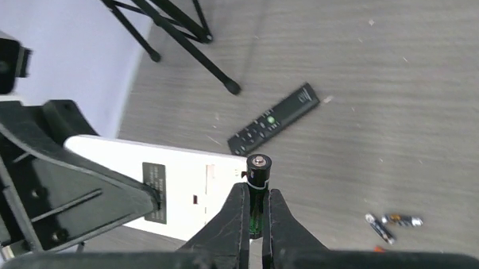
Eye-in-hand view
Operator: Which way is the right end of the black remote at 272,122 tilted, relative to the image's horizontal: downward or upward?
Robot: Up
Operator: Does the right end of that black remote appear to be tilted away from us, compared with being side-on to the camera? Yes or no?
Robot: No
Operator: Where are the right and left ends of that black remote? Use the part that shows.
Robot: 314,91 and 231,152
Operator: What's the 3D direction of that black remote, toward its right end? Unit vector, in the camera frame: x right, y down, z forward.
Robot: (0.76, -0.56, -0.33)
